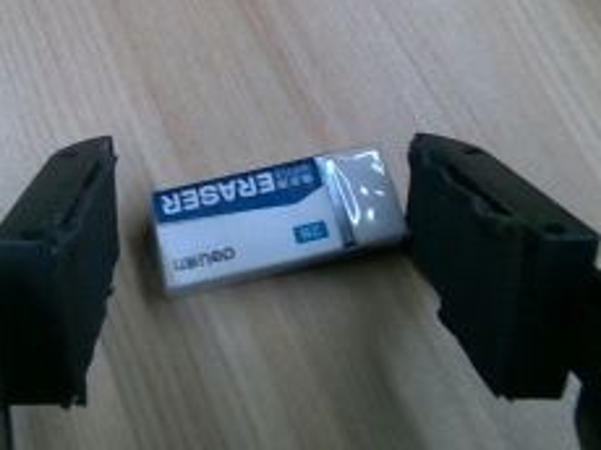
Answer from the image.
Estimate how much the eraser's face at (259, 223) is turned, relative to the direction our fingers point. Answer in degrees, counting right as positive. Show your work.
Normal (right, down, forward): x=0.16, y=-0.18, z=-0.97
Fingers: x=-0.14, y=-0.45, z=0.88
Result: 0
